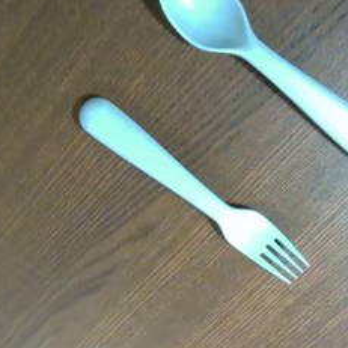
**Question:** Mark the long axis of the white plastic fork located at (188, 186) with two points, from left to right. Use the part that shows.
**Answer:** (82, 106) and (302, 272)

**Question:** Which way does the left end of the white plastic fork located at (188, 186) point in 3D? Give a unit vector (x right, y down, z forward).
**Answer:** (-0.78, -0.59, -0.20)

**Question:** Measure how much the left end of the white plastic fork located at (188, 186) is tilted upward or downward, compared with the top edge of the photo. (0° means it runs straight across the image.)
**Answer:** up by 37 degrees

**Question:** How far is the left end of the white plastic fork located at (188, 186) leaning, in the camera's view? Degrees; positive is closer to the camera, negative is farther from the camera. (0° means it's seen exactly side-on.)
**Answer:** 15

